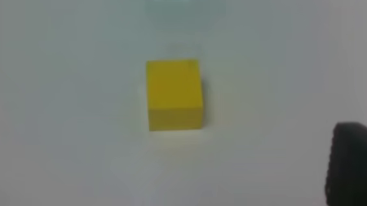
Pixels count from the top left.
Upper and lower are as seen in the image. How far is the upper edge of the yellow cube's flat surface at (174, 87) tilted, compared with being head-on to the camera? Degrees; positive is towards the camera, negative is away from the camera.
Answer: -27
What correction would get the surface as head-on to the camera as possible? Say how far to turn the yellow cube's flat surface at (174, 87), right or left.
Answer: turn it left by 1°
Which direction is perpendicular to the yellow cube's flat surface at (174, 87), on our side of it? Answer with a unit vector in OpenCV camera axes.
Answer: [0.03, -0.43, -0.90]
